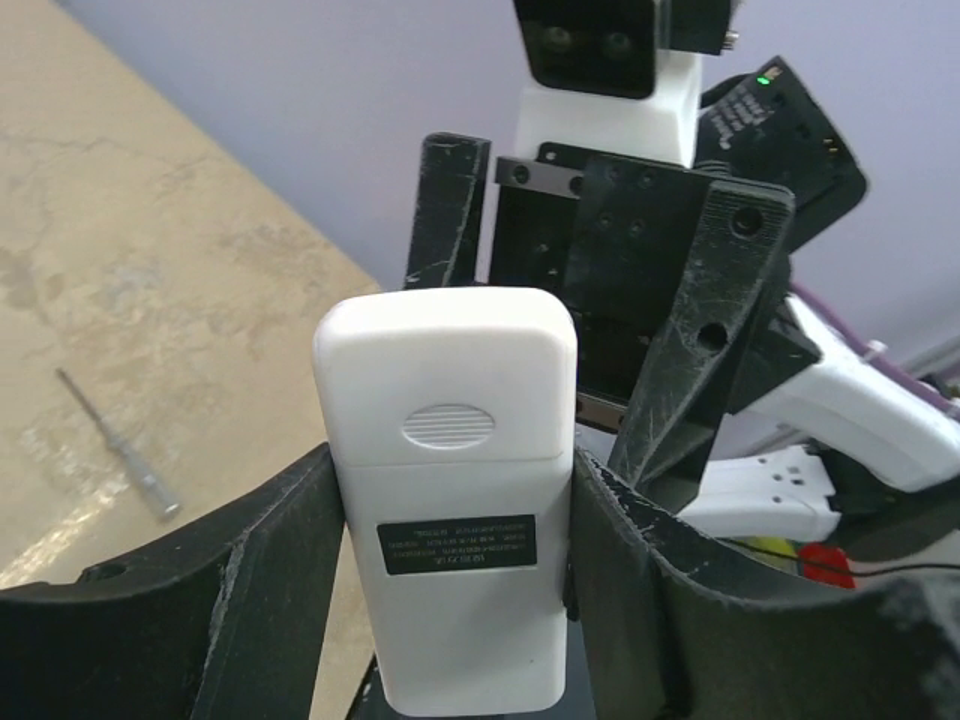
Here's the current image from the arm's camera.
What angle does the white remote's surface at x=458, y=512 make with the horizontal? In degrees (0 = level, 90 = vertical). 75 degrees
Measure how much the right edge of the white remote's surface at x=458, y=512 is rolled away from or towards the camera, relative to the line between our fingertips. 1 degree towards the camera
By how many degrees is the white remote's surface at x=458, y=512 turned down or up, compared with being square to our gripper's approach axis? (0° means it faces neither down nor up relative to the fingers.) 20 degrees up
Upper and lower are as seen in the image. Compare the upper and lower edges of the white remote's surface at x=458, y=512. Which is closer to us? the upper edge
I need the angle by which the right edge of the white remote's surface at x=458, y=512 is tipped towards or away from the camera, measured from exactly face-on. 4 degrees towards the camera
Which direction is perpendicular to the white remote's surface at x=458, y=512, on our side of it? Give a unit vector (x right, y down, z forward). (-0.02, 0.46, -0.89)
